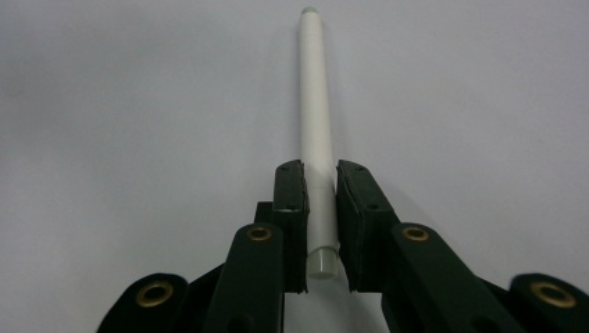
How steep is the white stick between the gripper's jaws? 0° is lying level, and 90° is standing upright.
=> 2 deg
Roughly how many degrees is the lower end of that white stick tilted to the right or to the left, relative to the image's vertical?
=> to the right by 4 deg
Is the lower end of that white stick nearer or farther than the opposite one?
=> nearer
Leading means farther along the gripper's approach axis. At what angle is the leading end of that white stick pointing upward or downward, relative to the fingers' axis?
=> upward by 40 deg
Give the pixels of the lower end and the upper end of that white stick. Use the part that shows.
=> (x=326, y=278) and (x=307, y=7)
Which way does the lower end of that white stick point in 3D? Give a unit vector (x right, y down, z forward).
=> (0.01, 0.84, -0.54)
